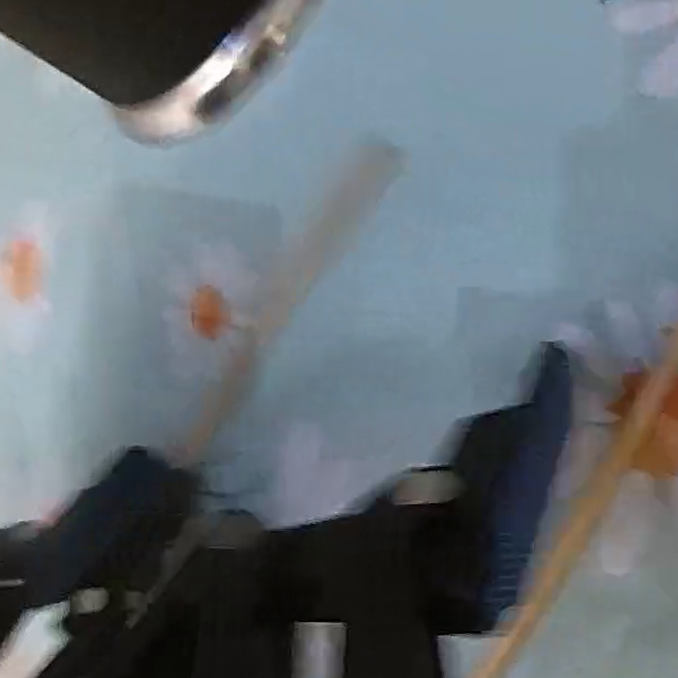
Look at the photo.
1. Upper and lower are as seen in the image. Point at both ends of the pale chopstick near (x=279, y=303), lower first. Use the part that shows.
(x=186, y=470) and (x=388, y=142)
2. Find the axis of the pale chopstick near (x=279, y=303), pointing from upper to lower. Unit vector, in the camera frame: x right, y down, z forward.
x=-0.54, y=0.79, z=0.29
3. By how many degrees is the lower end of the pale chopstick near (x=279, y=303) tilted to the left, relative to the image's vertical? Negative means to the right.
32
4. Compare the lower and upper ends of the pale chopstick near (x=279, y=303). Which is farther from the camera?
The lower end.
